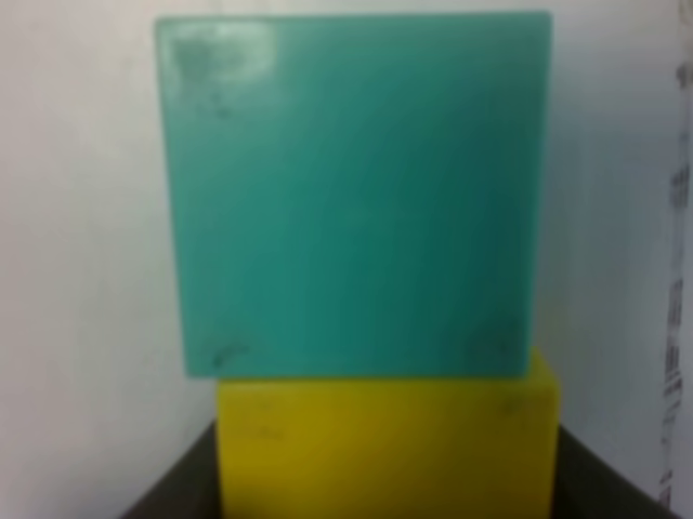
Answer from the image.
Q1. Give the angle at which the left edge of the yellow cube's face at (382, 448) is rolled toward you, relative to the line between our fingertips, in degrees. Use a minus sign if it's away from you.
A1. -1

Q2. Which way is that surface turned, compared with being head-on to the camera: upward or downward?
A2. down

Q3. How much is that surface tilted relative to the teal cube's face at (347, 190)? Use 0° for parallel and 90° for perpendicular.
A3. 2 degrees

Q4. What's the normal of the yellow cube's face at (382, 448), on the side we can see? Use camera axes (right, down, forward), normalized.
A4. x=-0.01, y=0.26, z=-0.97

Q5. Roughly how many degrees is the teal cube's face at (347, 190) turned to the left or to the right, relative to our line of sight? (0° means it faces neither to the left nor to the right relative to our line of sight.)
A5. 0 degrees

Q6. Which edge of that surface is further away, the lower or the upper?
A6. lower

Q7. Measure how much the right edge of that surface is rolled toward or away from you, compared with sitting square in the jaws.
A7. 0 degrees

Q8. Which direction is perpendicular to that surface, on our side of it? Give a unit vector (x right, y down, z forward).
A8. x=0.01, y=0.28, z=-0.96

